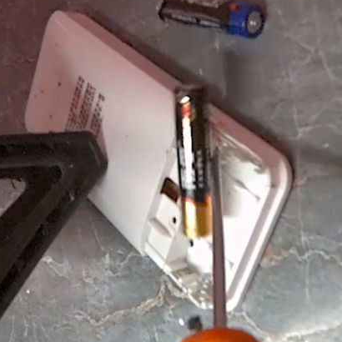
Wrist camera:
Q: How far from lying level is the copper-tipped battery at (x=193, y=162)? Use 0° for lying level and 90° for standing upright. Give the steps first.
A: Ends: upper (x=190, y=85); lower (x=196, y=240)
Axis, lower to upper (right, down, forward): [-0.04, -1.00, 0.01]
Up: [-0.72, 0.00, -0.69]
Result: 2°
